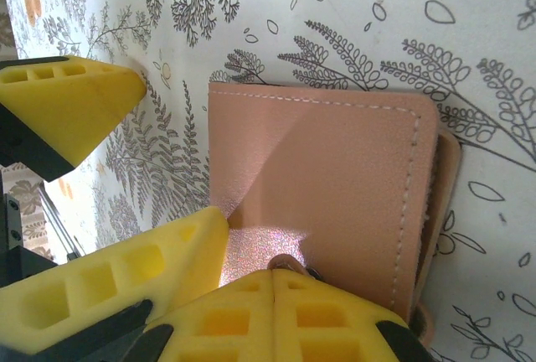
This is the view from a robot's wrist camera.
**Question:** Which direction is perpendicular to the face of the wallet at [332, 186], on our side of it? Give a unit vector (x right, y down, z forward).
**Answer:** [-0.70, 0.21, -0.68]

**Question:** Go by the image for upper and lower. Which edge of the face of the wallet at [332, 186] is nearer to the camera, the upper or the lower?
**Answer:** Upper.

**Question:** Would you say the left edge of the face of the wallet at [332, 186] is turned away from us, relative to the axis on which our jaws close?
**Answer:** Yes.

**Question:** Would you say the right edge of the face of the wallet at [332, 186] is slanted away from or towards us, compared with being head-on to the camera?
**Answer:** Towards.

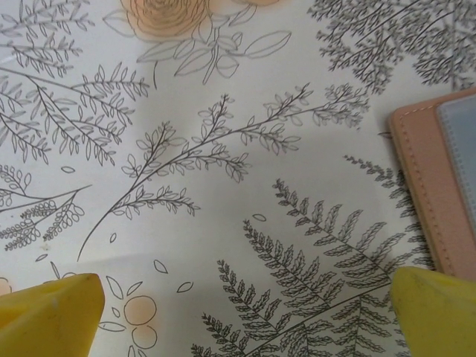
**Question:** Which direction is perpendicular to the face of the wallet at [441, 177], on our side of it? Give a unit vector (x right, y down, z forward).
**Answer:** [-0.06, -0.09, -0.99]

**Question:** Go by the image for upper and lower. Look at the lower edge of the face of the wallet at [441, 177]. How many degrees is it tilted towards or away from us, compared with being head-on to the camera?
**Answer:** 7 deg towards.

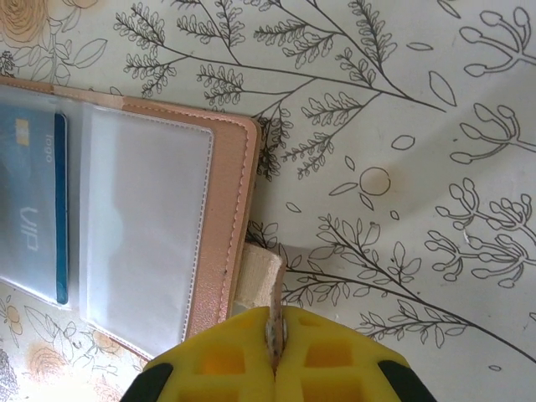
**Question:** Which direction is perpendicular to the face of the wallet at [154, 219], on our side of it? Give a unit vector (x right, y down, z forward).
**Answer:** [-0.41, 0.13, -0.90]

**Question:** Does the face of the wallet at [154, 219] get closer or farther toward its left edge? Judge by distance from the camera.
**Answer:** Farther.

